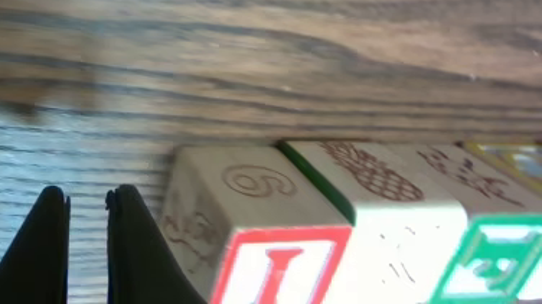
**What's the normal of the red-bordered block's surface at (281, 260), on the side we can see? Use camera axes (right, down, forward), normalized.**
x=0.48, y=0.52, z=-0.71

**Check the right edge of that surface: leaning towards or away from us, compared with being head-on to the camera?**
away

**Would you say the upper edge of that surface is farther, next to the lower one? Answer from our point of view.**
no

